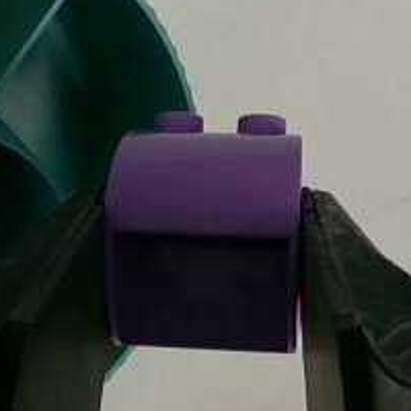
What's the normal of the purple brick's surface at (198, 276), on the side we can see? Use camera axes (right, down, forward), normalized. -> (-0.08, 0.38, -0.92)
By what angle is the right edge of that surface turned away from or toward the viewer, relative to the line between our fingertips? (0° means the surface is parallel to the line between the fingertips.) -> Toward the viewer by 2°.
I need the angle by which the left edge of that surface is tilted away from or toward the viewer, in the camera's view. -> Away from the viewer by 5°.
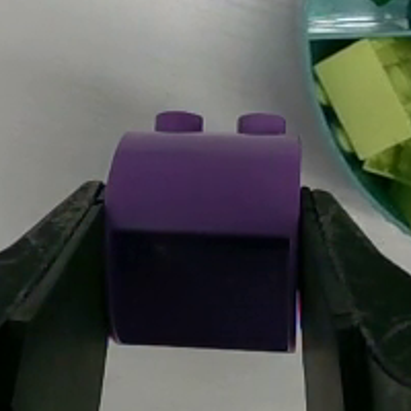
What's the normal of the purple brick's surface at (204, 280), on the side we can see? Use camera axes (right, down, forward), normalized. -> (-0.09, 0.48, -0.87)
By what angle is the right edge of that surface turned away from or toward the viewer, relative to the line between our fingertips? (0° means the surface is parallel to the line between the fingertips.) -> Toward the viewer by 3°.
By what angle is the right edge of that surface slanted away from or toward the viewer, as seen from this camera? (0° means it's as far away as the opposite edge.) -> Toward the viewer by 6°.
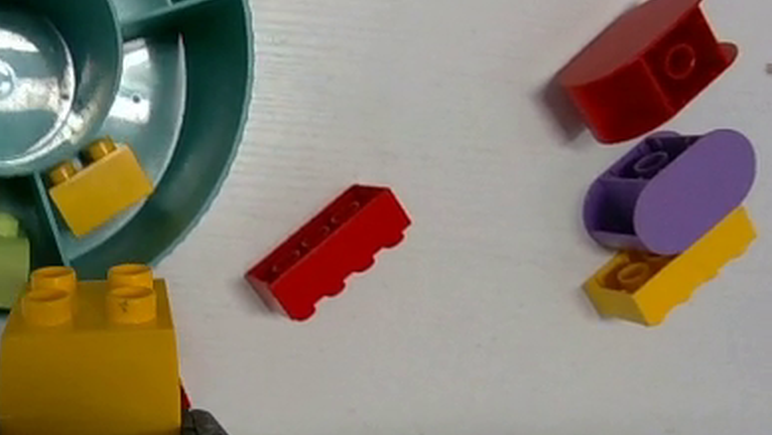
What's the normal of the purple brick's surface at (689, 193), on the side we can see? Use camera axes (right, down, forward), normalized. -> (0.45, 0.10, -0.89)
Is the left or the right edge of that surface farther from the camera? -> The right edge.
